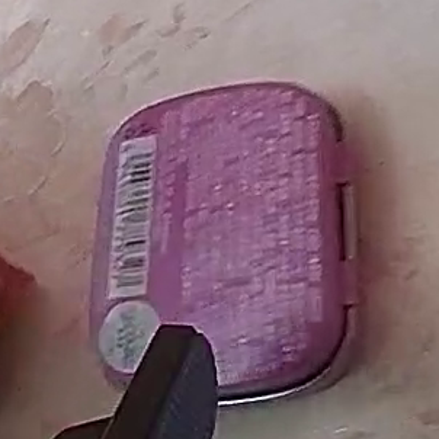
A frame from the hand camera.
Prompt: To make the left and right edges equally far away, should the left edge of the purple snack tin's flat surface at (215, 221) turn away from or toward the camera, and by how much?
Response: Turn it toward the camera by 24 degrees.

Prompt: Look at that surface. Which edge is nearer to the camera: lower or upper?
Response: Lower.

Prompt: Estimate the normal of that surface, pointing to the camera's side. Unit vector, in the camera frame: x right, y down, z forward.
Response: [-0.37, -0.40, -0.84]

